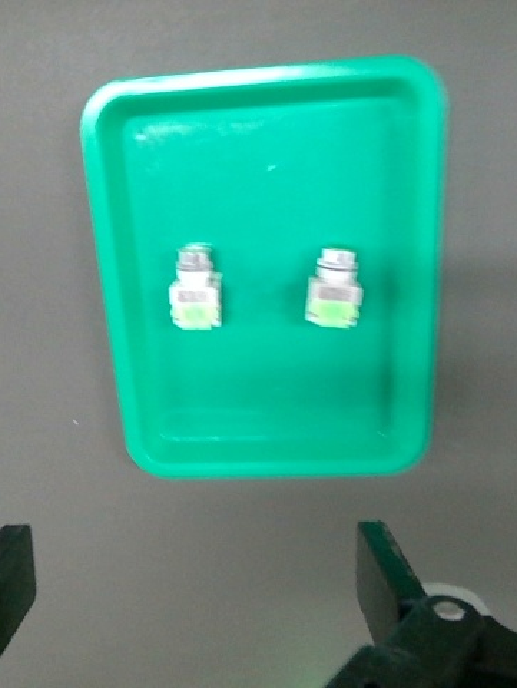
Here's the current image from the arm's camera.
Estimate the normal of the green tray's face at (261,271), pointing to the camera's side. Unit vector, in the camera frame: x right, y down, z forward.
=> x=-0.03, y=0.32, z=-0.95
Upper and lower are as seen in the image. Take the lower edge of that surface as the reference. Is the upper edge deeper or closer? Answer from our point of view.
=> closer
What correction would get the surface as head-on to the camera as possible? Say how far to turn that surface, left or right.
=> turn it 2 deg right
